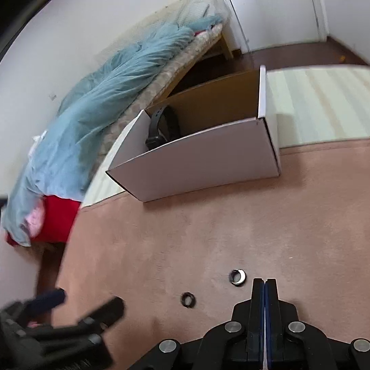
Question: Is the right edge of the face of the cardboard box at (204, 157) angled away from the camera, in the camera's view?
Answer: no

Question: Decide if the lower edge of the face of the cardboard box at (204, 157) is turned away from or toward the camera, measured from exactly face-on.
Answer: away

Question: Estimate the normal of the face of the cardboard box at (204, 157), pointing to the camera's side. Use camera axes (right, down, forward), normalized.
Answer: x=-0.18, y=0.80, z=-0.58

